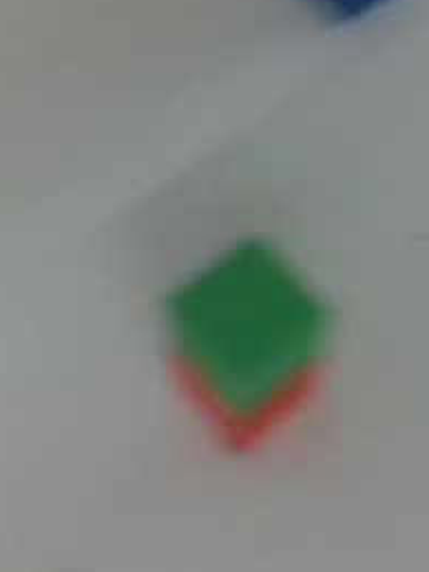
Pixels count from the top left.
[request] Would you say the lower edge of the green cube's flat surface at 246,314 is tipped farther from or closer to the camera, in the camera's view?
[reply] closer
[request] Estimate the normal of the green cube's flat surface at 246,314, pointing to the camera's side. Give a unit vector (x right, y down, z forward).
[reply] [0.01, -0.40, -0.92]
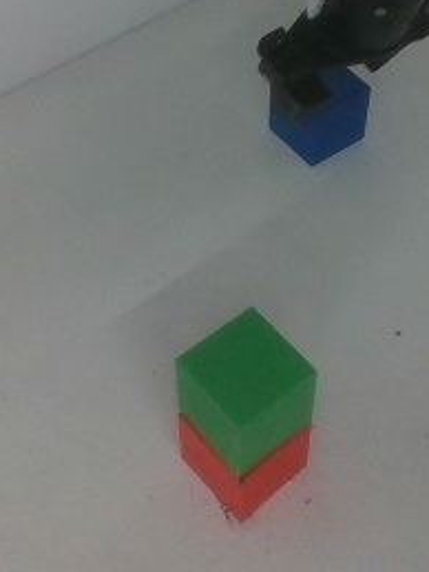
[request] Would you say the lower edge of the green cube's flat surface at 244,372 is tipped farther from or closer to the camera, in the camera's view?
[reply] closer
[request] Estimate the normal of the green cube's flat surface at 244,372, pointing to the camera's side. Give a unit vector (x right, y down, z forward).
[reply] [0.02, -0.54, -0.84]
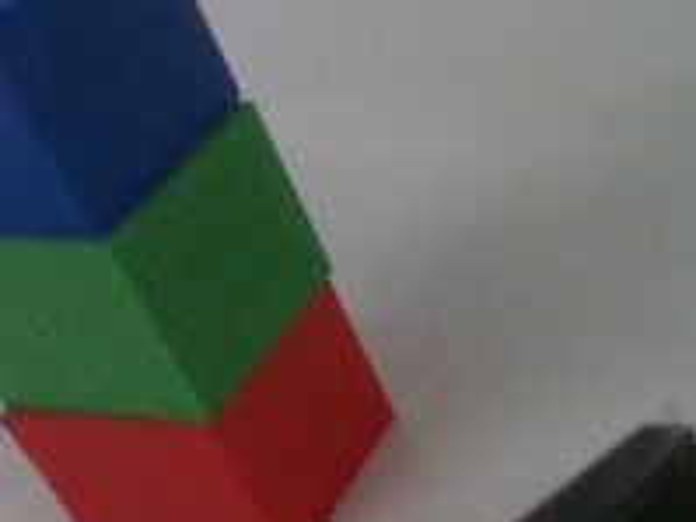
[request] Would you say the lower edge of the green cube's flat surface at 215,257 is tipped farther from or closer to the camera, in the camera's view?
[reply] farther
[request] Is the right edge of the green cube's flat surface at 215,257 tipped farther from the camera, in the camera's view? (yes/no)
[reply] yes
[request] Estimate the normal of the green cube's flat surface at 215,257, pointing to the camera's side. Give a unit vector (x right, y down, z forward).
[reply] [0.79, 0.15, -0.60]
